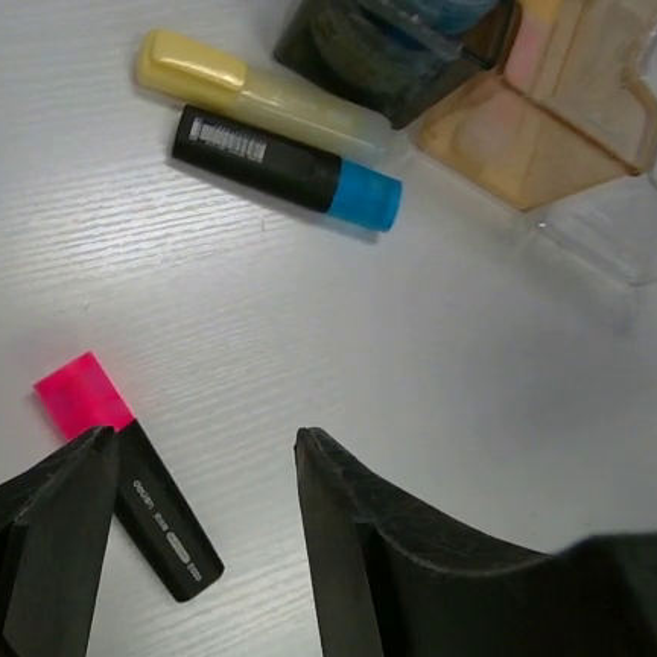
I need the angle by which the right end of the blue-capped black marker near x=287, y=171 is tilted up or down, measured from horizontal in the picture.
21 degrees down
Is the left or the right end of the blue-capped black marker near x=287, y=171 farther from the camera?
the right end
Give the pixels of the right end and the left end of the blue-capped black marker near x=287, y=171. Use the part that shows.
x=397, y=213 and x=176, y=129
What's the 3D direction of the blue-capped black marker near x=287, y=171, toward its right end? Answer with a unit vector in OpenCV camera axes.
x=0.90, y=0.30, z=0.32
